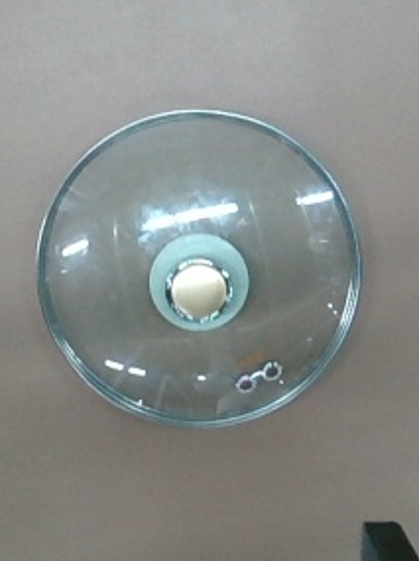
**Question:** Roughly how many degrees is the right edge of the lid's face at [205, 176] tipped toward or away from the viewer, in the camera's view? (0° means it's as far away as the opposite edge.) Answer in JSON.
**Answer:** {"direction": "none", "degrees": 0}

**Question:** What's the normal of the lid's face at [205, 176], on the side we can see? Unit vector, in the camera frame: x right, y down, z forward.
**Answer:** [0.00, 0.18, -0.98]

